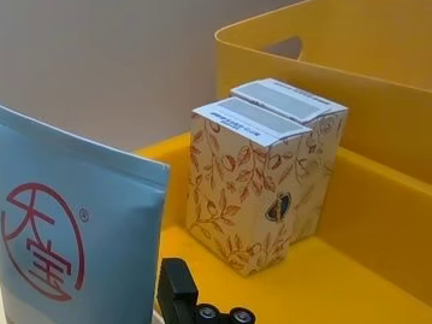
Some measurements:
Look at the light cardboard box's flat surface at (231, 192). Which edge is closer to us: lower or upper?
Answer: The upper edge
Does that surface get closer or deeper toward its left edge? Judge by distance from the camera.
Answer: Deeper
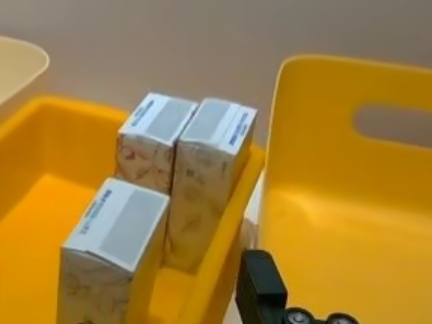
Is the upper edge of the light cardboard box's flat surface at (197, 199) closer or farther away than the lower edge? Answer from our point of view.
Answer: Closer
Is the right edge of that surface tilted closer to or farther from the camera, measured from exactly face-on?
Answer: Closer to the camera
